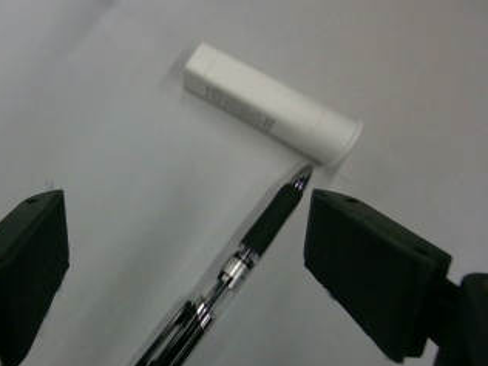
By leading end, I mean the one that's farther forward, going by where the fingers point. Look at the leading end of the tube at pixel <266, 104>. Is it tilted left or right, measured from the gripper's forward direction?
left
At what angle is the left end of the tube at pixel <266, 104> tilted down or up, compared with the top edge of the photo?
32° up
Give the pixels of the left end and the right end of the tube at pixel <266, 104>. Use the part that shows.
<190, 56> and <348, 154>
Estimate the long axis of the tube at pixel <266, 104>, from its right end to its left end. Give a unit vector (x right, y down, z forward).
x=-0.83, y=-0.56, z=-0.08
